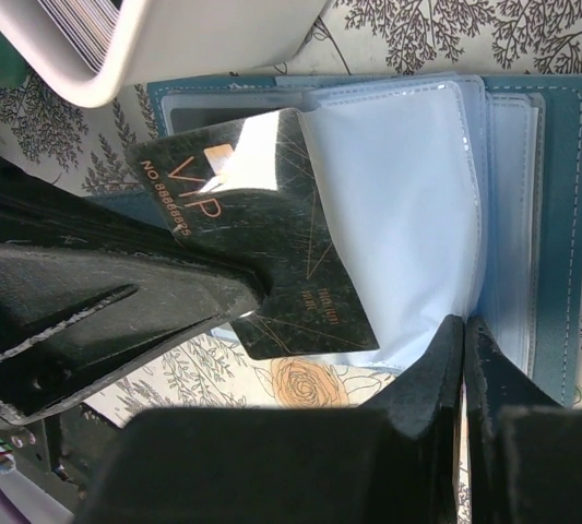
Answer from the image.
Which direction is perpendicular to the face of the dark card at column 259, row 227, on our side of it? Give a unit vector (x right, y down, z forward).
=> (-0.37, 0.48, -0.79)
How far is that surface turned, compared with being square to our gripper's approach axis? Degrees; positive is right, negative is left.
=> -4
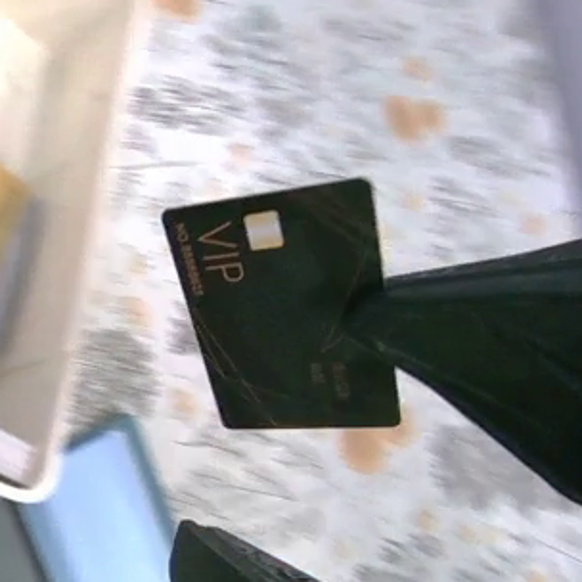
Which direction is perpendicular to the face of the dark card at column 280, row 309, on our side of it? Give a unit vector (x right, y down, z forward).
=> (-0.06, 0.49, -0.87)
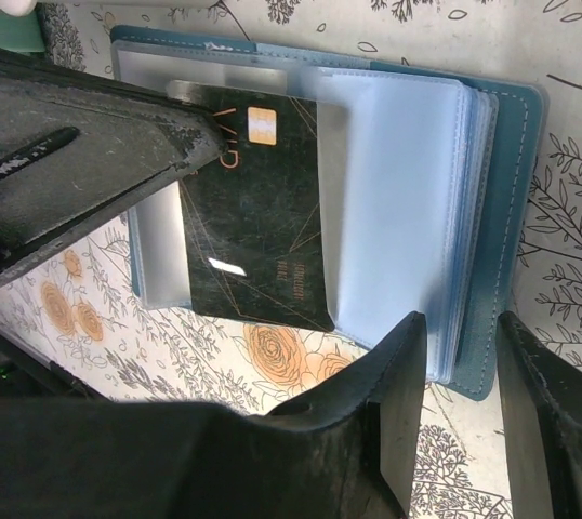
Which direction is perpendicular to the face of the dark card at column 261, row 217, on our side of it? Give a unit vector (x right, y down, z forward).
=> (-0.40, 0.38, -0.83)
